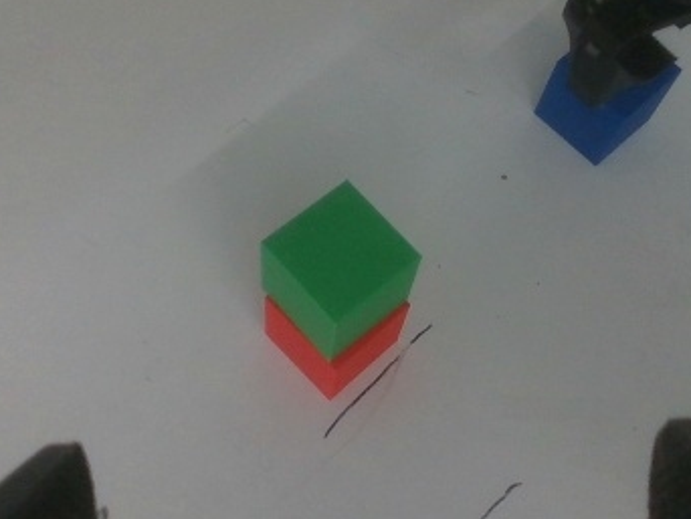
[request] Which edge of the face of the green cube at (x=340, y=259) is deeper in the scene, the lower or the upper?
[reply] The upper edge
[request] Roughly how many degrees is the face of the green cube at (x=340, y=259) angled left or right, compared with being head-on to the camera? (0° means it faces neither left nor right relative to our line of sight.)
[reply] 5° right
